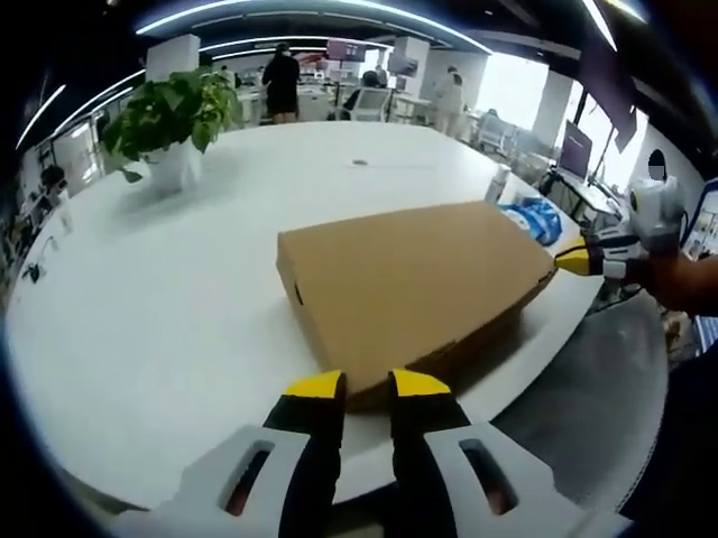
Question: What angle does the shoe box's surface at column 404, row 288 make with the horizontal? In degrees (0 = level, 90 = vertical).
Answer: 1°.

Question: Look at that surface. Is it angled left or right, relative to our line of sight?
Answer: Right.

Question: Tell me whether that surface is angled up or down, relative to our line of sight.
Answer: Up.

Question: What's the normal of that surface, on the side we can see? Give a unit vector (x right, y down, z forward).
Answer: [0.12, -0.69, -0.71]

